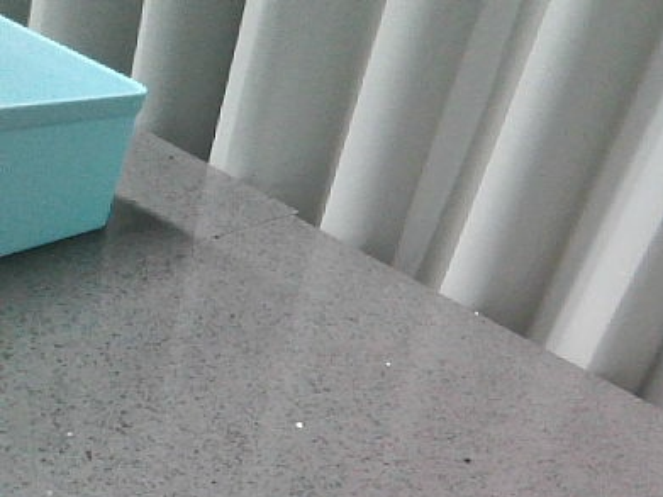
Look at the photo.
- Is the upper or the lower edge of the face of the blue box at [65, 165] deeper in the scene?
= the lower edge
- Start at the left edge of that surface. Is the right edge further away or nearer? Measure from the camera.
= further away
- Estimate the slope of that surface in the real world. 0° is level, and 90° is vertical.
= 85°
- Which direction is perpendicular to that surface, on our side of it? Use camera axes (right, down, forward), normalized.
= [0.83, 0.48, -0.28]
